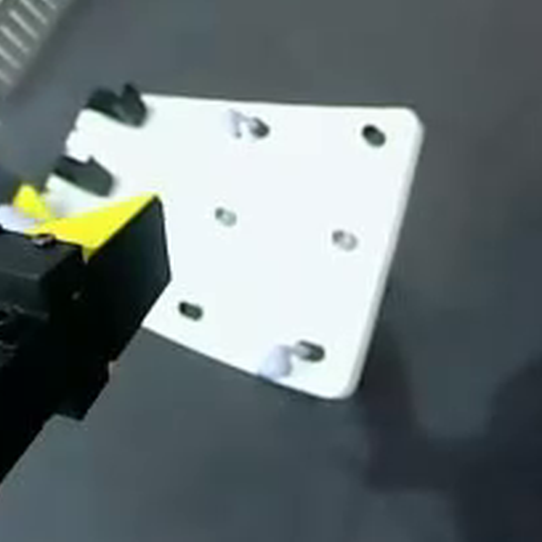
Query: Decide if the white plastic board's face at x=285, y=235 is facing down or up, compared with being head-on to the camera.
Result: up
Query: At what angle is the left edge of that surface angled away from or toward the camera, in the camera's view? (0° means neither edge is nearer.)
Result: 33 degrees away
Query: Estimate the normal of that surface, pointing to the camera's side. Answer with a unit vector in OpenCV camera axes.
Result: [-0.53, -0.27, -0.80]
